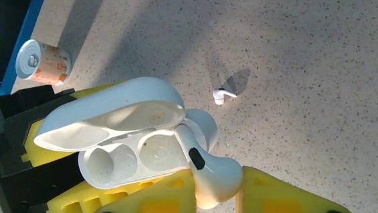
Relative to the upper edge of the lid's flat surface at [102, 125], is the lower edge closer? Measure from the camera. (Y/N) N
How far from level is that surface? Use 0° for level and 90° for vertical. 73°
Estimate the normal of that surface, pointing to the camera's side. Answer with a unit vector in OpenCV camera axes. [0.07, 0.86, -0.50]
